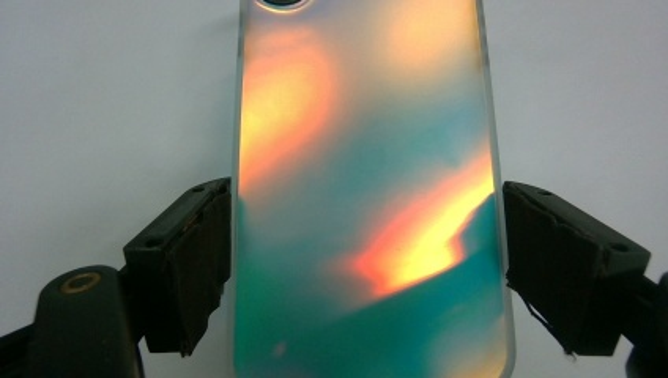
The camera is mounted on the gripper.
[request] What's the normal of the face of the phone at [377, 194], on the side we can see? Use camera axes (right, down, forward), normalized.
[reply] x=0.04, y=-0.19, z=-0.98
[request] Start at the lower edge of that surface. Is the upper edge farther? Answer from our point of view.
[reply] yep
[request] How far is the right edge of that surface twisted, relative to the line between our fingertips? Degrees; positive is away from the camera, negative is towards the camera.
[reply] 2
